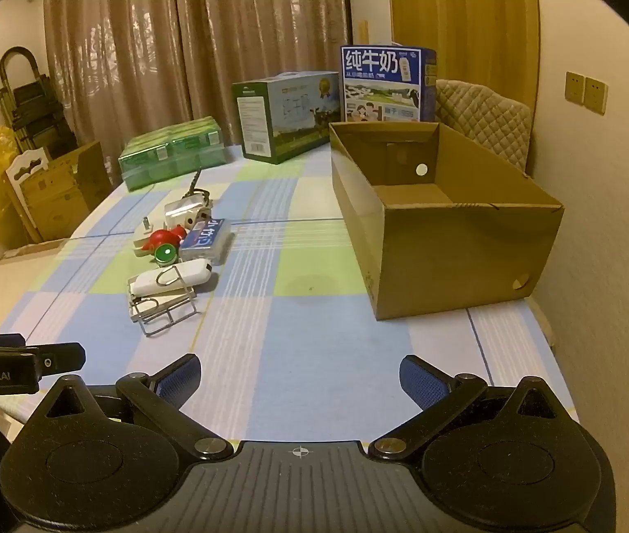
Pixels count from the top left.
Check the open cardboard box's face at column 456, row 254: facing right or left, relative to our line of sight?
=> right
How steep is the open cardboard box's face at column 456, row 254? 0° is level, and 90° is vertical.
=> 89°
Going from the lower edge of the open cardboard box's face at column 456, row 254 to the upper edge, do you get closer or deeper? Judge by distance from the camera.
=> closer
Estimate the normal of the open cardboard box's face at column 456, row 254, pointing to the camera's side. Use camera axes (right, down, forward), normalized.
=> x=0.07, y=0.61, z=-0.79
